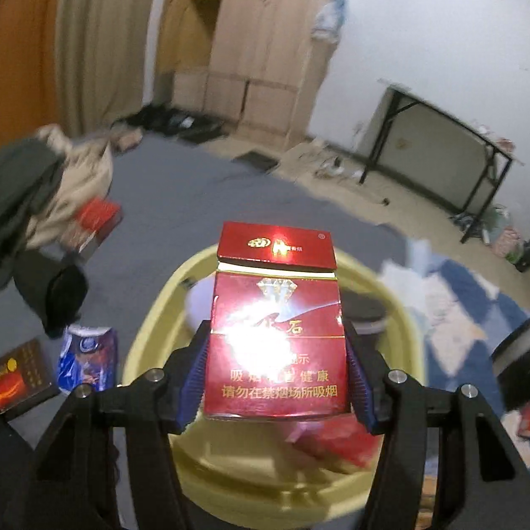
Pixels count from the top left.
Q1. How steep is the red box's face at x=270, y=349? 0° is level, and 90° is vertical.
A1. 8 deg

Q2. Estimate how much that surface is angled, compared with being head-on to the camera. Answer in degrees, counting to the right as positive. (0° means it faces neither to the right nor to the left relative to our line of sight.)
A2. 5

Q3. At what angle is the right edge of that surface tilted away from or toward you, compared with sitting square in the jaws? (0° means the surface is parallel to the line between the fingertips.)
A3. 5 deg away

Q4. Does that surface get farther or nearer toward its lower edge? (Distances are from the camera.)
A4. nearer

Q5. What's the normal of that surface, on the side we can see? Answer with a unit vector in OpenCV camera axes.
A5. x=0.07, y=-0.54, z=-0.84

